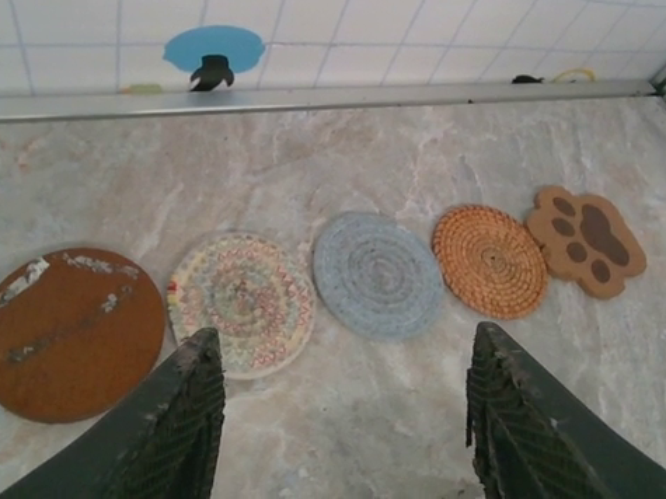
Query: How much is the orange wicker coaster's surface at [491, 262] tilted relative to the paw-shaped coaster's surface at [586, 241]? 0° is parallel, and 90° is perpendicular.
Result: 1 deg
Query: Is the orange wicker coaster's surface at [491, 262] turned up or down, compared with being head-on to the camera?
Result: up
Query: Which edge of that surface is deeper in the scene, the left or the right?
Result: right
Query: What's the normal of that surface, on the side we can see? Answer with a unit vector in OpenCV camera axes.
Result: [0.27, -0.45, -0.85]
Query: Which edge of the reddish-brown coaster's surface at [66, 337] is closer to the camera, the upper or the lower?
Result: lower
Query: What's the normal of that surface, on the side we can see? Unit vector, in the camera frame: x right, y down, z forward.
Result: [0.27, -0.46, -0.84]
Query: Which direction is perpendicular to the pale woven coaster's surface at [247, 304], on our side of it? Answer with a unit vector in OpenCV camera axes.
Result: [0.27, -0.45, -0.85]
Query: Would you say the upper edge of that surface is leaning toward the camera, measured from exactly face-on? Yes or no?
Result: no
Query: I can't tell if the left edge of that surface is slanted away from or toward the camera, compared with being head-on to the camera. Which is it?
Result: toward
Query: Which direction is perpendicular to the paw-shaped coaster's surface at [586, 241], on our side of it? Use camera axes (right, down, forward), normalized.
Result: [0.28, -0.46, -0.84]
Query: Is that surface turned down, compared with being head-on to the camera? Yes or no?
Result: no
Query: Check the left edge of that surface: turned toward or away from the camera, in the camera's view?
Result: toward
